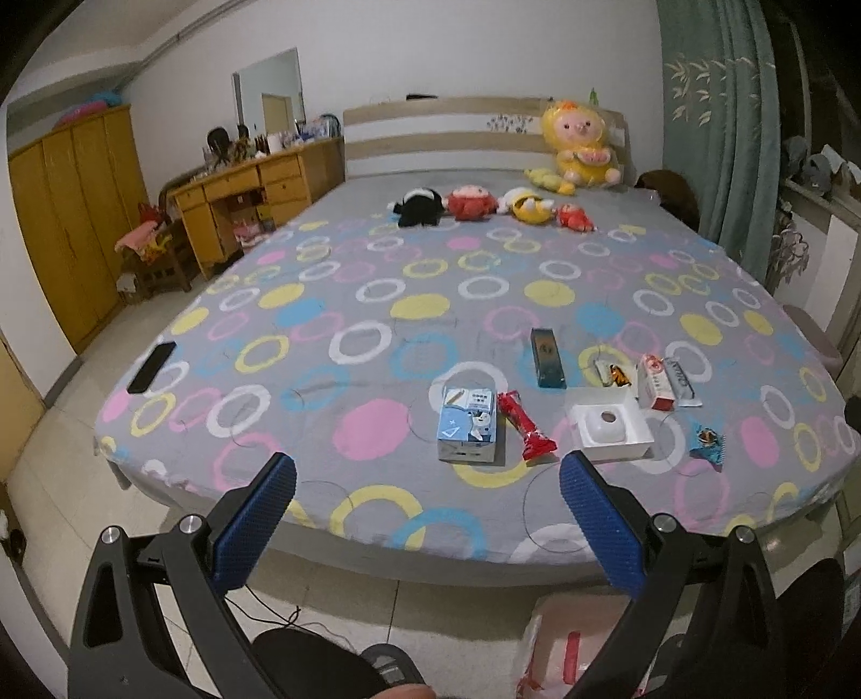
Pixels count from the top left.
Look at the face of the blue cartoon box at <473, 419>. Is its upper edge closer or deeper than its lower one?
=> Deeper.
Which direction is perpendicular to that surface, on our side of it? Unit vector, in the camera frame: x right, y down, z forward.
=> x=-0.07, y=-0.78, z=-0.62
